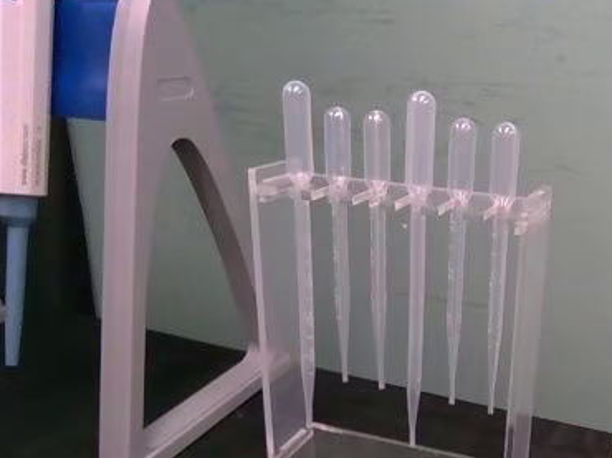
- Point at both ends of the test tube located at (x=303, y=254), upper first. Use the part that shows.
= (x=297, y=82) and (x=311, y=422)
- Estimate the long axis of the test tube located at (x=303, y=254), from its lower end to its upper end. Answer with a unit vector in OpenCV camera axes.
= (-0.03, -0.95, -0.32)
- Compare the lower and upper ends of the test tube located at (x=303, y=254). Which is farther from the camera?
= The lower end.
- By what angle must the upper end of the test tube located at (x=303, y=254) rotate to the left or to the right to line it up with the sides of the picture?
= Turn it 2 degrees to the right.
